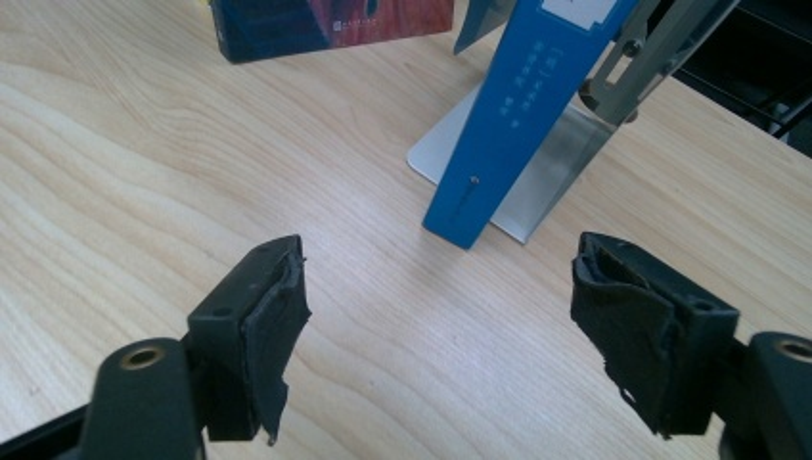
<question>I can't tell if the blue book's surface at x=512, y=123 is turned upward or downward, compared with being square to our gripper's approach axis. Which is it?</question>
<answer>down</answer>
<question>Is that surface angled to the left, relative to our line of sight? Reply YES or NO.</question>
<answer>YES</answer>
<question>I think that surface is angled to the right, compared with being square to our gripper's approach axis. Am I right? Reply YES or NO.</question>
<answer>NO</answer>
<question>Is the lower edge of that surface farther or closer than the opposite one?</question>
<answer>farther</answer>
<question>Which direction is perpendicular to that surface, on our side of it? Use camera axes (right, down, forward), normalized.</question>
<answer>(-0.42, 0.71, -0.56)</answer>
